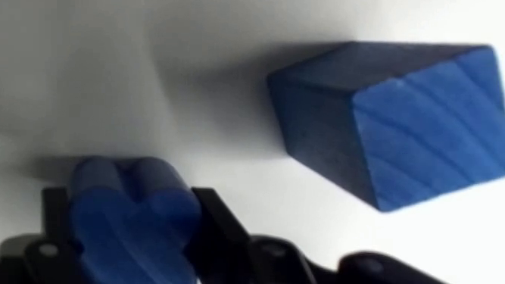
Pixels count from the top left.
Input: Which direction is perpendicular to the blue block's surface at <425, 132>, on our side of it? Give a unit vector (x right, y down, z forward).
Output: (0.23, 0.18, -0.96)
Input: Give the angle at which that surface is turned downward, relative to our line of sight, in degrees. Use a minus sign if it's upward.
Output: 11
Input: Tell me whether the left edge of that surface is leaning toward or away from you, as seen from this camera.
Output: toward
